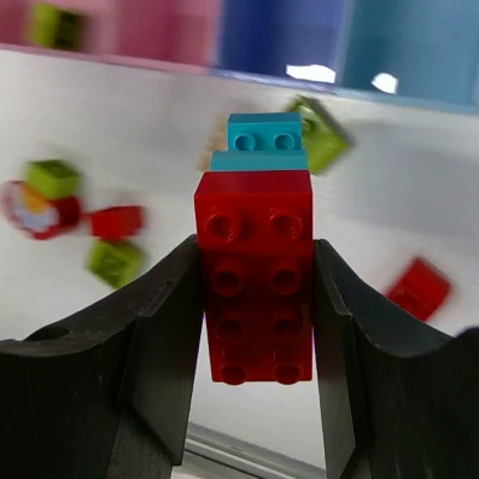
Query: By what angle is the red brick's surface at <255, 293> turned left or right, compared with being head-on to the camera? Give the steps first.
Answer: Normal (right, down, forward): (-0.10, 0.45, -0.89)
Result: left by 5 degrees
